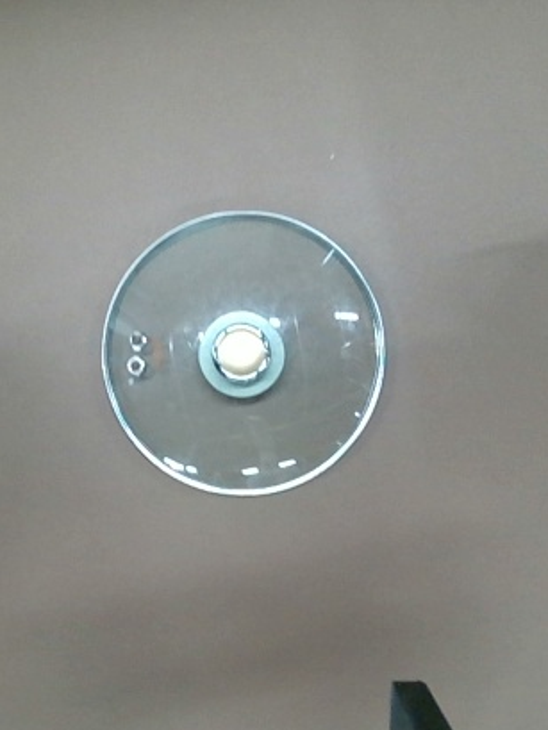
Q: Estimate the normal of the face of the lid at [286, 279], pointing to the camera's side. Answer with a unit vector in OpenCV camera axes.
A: (0.04, -0.05, -1.00)
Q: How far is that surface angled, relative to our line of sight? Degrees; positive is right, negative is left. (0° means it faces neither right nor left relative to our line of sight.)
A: 4
